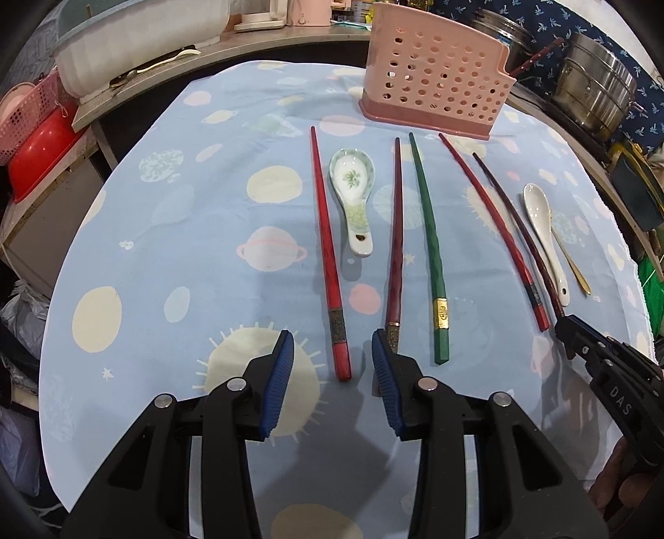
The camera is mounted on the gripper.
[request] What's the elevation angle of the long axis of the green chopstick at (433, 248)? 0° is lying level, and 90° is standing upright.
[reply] 1 deg
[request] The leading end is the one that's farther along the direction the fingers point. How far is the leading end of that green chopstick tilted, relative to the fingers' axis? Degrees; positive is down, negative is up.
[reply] -45
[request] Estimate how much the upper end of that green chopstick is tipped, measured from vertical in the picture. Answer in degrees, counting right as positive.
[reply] -8
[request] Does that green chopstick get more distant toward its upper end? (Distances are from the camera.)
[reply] Yes
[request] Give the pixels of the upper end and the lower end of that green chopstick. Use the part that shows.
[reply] (410, 133) and (441, 364)
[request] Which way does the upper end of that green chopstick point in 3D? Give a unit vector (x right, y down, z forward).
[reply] x=0.11, y=-0.86, z=0.50
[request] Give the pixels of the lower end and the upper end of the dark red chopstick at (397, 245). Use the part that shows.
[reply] (390, 352) and (396, 137)
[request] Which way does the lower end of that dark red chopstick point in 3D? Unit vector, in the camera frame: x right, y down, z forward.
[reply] x=-0.17, y=0.85, z=-0.50
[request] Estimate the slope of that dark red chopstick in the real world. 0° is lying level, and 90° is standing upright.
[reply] 1 deg
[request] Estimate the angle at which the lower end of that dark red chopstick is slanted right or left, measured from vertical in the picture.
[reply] 2 deg left
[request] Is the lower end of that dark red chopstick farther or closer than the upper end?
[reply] Closer
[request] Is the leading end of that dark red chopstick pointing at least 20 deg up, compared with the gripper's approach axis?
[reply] Yes
